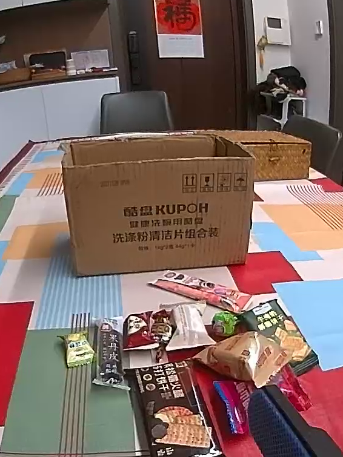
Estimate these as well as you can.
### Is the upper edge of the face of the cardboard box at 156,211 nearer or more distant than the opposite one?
Nearer.

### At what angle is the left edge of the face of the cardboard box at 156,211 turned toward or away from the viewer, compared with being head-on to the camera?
9 degrees toward.

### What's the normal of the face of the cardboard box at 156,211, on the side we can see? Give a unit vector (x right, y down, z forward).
x=0.17, y=0.44, z=-0.88

